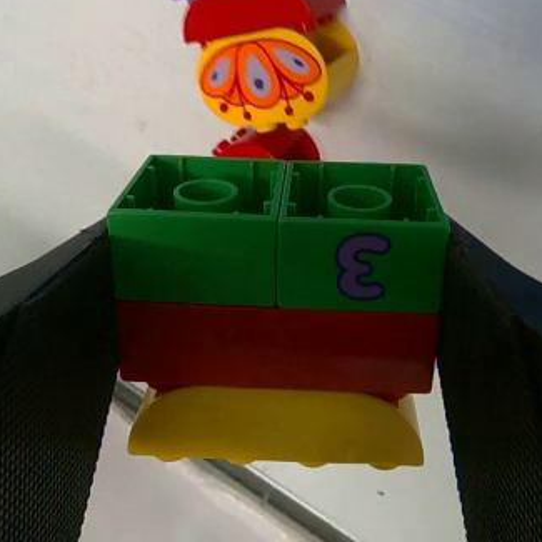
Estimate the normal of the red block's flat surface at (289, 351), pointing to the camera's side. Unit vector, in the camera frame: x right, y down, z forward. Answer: x=-0.09, y=0.51, z=-0.85
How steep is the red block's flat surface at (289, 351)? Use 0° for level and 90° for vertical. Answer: 25 degrees
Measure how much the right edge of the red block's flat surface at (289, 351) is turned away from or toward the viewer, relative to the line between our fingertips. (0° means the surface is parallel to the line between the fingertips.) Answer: toward by 2 degrees
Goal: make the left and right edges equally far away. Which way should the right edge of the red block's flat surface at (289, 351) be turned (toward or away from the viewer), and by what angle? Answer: turn it away from the viewer by 4 degrees
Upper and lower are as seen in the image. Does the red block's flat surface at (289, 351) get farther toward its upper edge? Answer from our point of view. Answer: no
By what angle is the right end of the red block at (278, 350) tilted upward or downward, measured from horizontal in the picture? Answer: down by 2 degrees
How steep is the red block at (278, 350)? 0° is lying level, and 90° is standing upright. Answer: 24 degrees
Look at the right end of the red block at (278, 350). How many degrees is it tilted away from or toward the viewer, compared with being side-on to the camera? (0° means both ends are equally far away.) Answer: toward by 4 degrees
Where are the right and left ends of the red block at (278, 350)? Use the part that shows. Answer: (438, 355) and (114, 344)
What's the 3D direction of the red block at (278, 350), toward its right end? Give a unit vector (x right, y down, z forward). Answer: x=1.00, y=0.03, z=-0.09
